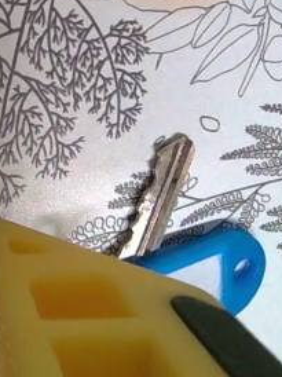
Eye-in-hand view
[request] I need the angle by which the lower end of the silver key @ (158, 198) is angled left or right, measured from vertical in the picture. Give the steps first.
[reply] Ends: lower (133, 264); upper (183, 134)
Result: 21° left
